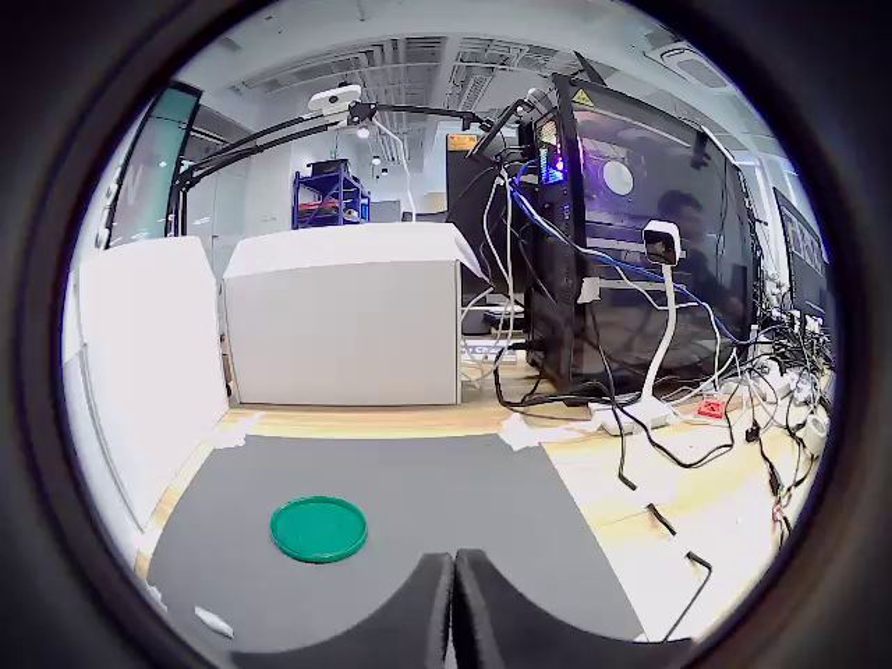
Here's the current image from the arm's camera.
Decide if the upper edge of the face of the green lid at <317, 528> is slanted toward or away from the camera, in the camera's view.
Away from the camera
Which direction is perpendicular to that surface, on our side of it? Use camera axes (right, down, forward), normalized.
(-0.02, -0.97, -0.24)
